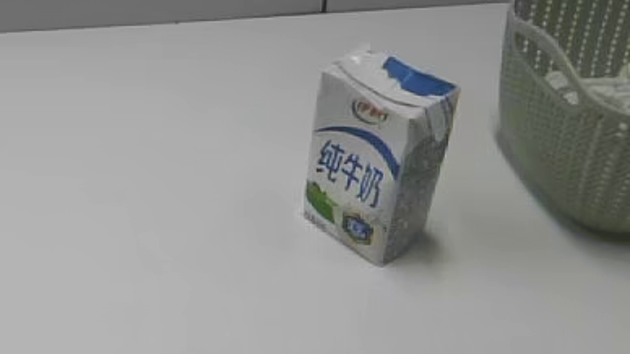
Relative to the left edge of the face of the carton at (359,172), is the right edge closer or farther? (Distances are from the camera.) Closer.
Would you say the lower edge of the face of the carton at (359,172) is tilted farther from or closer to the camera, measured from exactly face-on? Farther from the camera.
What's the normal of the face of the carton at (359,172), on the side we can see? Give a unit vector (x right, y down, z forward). [-0.67, 0.40, -0.63]
